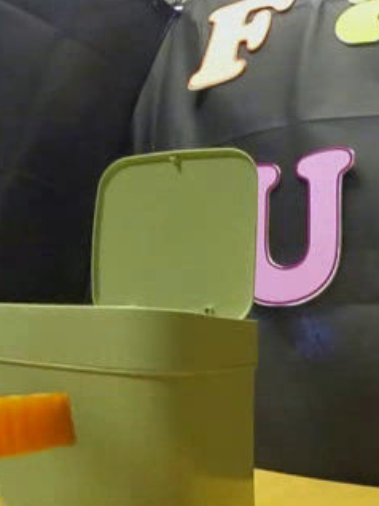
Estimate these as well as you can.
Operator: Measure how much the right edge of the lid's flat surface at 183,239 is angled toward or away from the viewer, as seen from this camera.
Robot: Toward by 22°.
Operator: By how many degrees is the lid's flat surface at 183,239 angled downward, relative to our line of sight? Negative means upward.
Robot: -5
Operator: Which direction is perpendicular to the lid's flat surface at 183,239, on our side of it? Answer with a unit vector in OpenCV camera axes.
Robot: (-0.37, -0.05, -0.93)
